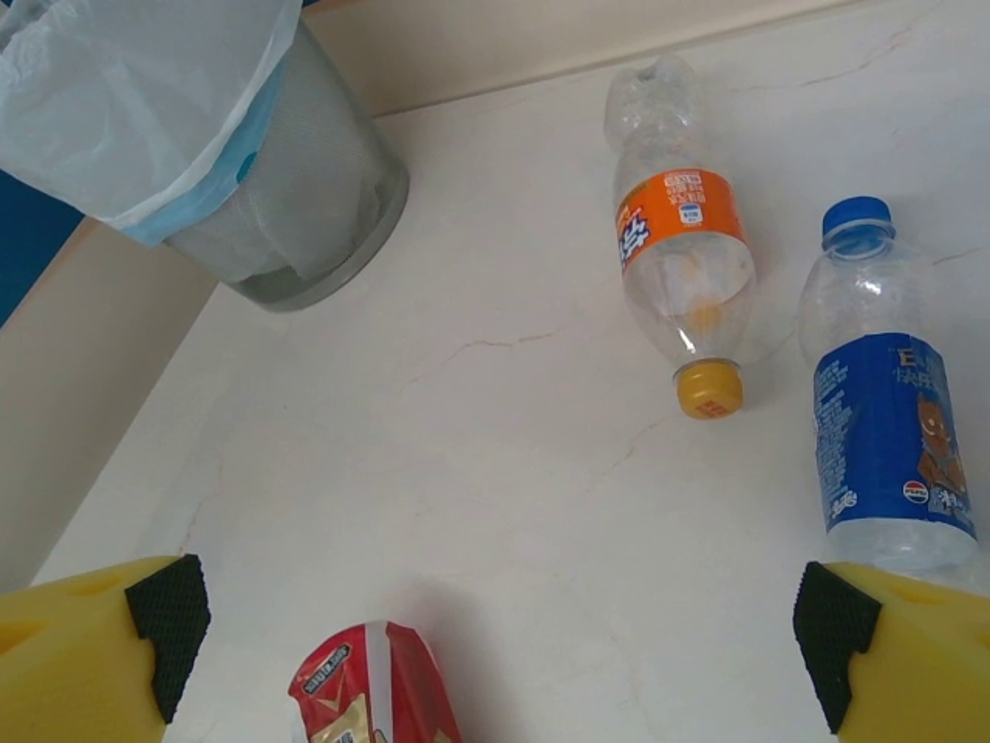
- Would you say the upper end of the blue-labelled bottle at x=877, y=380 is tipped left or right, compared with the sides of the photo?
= left
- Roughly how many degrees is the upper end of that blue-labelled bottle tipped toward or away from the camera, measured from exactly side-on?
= away by 36°
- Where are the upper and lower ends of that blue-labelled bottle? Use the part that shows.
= x=848, y=199 and x=906, y=571
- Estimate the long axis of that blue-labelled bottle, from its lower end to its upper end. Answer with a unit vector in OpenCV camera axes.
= [0.21, -0.82, 0.54]
